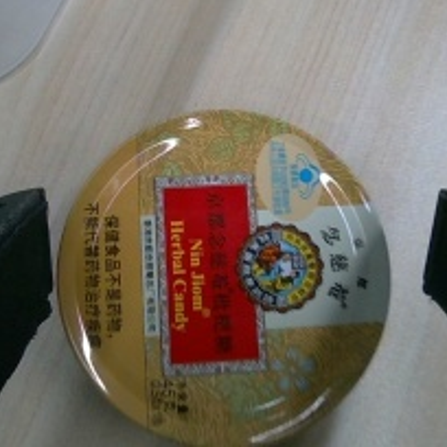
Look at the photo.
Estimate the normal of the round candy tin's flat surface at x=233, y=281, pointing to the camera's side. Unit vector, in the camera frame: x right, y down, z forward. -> x=0.08, y=-0.10, z=-0.99
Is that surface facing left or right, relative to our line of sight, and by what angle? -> 6° right
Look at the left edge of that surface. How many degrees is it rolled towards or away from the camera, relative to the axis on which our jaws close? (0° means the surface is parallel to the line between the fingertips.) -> 2° towards
